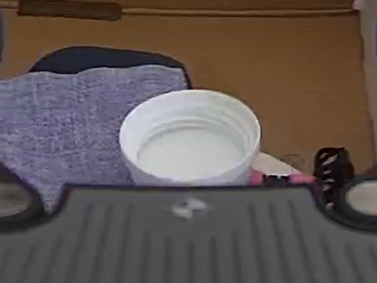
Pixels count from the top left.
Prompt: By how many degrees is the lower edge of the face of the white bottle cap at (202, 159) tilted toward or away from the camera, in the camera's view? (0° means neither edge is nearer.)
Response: 35° toward

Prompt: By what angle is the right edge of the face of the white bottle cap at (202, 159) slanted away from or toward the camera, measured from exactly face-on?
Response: 2° away

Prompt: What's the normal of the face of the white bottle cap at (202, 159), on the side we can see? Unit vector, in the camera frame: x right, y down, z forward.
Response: x=0.01, y=-0.59, z=-0.80

